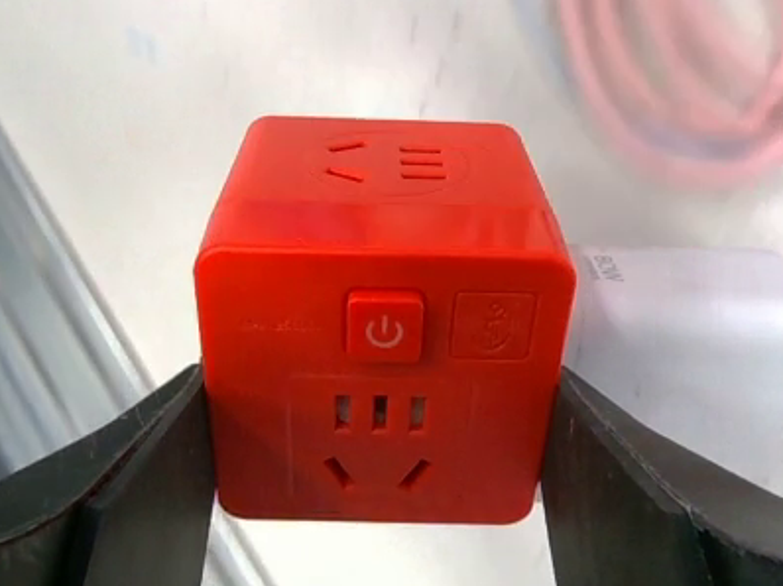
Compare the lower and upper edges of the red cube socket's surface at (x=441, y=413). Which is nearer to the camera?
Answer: the upper edge
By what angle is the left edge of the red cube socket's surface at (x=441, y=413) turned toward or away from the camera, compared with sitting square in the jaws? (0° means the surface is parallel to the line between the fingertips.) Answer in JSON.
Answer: {"direction": "toward", "degrees": 1}
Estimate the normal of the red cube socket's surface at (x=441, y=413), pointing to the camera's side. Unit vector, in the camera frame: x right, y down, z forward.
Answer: x=0.02, y=0.54, z=-0.84
